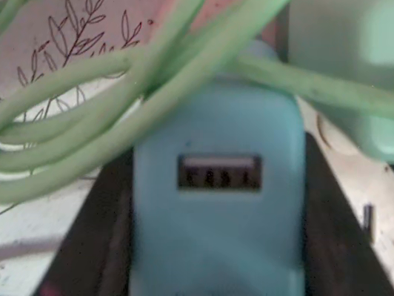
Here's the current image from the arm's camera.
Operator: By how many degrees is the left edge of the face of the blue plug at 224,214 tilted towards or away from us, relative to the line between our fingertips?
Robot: 0 deg.
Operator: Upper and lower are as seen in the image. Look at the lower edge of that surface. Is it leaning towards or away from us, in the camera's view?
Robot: Away.
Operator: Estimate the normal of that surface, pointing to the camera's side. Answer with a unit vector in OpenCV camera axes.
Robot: (-0.03, 0.32, -0.95)
